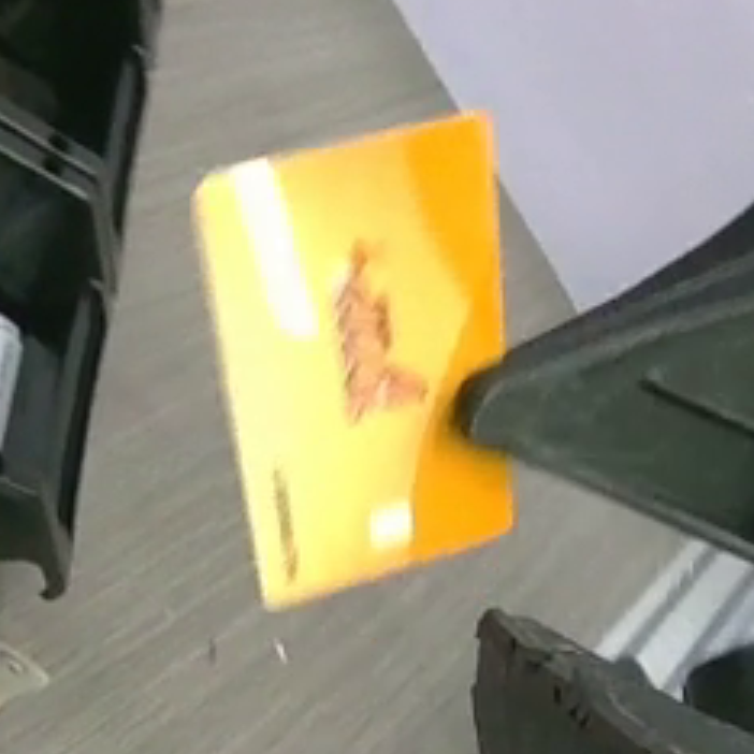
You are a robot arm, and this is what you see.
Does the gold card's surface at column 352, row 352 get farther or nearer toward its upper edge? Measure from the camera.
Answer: nearer
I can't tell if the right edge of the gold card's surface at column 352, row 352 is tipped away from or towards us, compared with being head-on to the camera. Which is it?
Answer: away from us
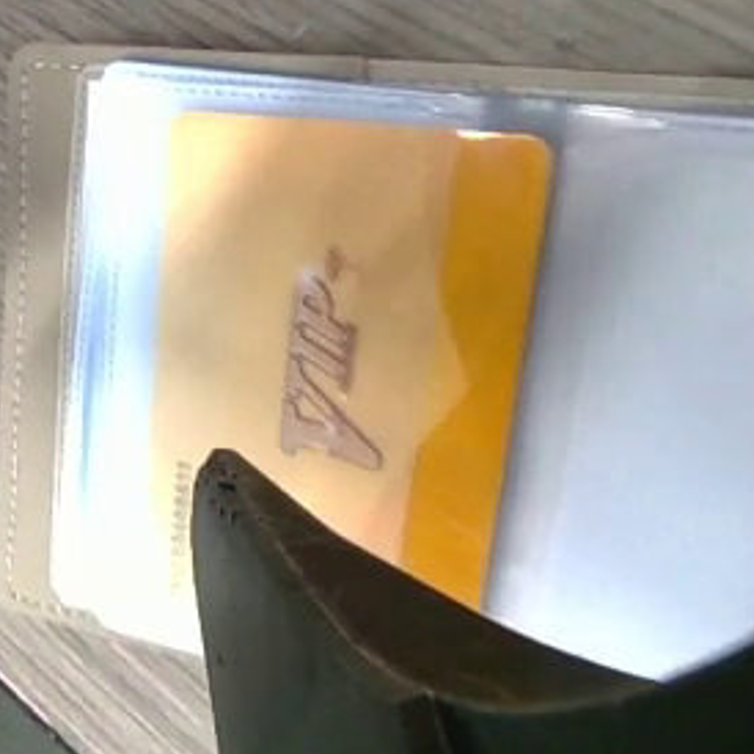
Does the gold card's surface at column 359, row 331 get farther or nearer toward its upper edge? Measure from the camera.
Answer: nearer
